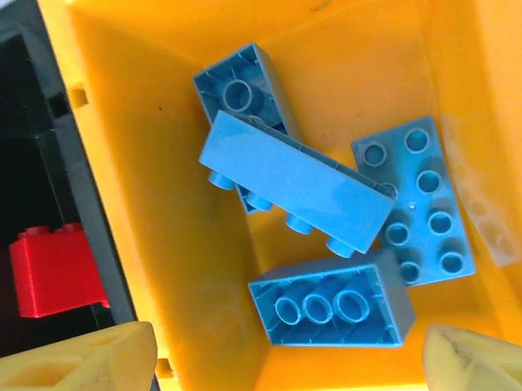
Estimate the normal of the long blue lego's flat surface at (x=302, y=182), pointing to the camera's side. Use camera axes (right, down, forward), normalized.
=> (-0.34, 0.13, -0.93)
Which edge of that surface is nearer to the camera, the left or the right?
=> right
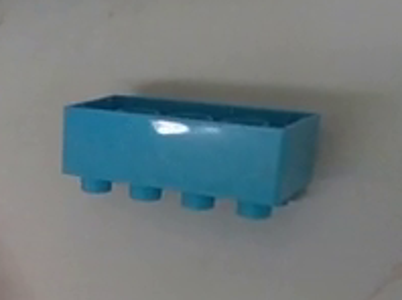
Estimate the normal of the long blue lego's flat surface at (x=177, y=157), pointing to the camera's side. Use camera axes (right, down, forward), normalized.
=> (-0.38, 0.11, -0.92)
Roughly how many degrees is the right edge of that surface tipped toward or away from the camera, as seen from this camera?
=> toward by 24 degrees
